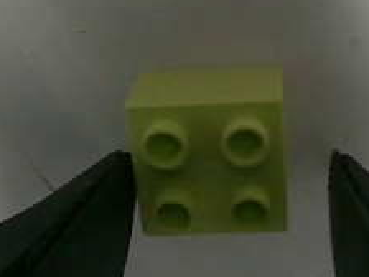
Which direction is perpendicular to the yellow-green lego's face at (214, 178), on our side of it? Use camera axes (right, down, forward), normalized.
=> x=-0.15, y=0.41, z=-0.90
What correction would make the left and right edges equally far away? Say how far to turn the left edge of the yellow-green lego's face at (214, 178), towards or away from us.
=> Turn it towards us by 7°.
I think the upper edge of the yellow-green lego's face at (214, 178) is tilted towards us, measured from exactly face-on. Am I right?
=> Yes.
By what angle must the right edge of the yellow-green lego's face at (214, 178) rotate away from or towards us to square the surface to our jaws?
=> Turn it away from us by 2°.
